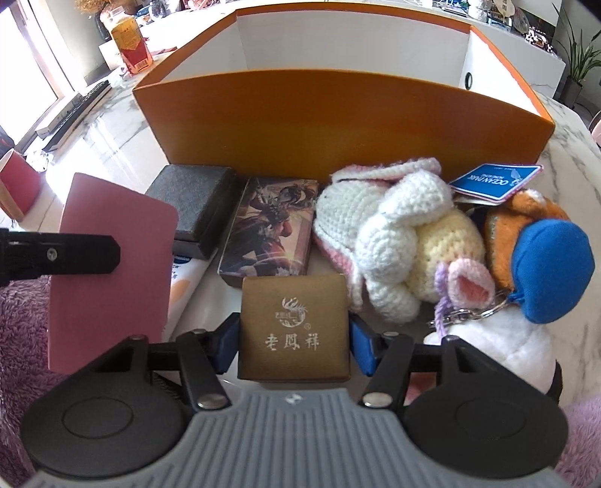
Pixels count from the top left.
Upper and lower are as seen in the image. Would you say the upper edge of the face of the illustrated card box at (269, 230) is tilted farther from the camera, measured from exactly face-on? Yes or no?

yes

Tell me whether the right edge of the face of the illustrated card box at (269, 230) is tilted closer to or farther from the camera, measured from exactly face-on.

closer

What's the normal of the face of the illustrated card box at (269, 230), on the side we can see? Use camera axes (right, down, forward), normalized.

[-0.09, -0.48, -0.87]

